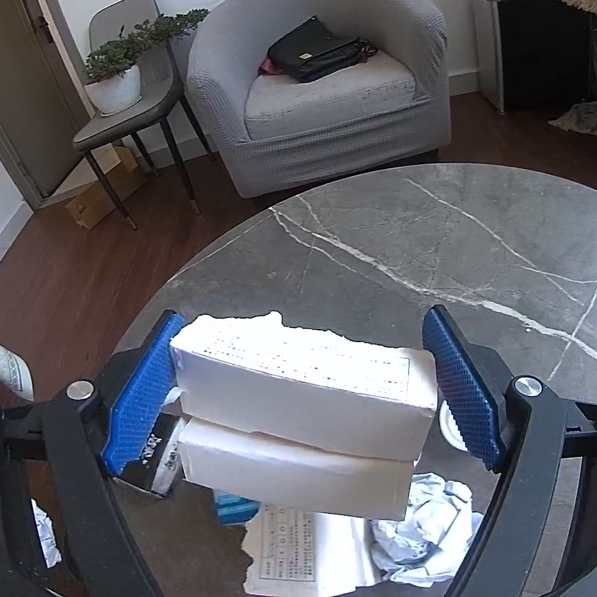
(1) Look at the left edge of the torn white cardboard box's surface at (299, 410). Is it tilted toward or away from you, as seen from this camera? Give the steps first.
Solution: Normal (right, down, forward): [-0.30, 0.41, -0.86]
Result: away from me
